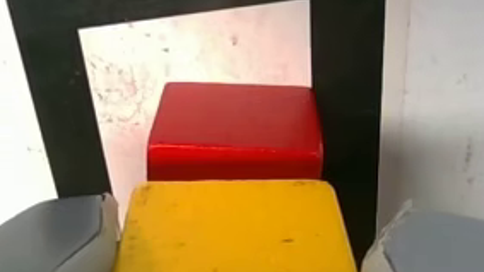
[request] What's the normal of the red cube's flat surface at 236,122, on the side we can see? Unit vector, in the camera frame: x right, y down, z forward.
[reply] (0.06, -0.91, -0.41)
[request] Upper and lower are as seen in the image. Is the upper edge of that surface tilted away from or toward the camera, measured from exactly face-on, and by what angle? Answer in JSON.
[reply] {"direction": "away", "degrees": 67}
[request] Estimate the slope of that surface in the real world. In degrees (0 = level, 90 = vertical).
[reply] 89°.
